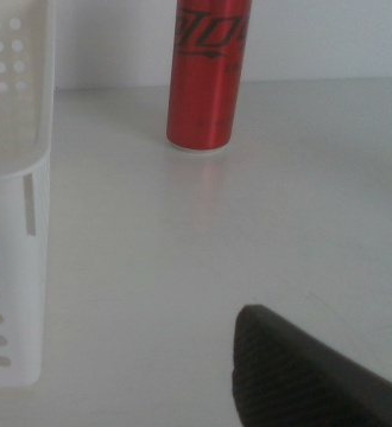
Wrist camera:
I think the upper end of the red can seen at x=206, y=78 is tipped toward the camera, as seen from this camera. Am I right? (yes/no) yes
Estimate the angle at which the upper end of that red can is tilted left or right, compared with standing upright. 2 deg left
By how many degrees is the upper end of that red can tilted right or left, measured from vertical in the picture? 4 deg right
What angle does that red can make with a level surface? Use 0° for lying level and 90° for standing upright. 82 deg
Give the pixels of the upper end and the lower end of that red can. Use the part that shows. x=211, y=0 and x=200, y=150
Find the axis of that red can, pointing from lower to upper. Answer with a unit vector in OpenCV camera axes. [0.05, -0.75, -0.66]
